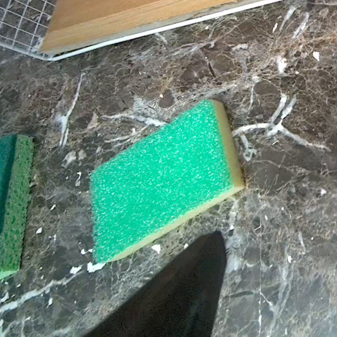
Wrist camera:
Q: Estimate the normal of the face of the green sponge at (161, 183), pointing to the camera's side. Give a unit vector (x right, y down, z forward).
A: (-0.72, -0.12, -0.69)
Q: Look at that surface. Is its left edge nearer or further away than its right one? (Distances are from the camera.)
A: Further away
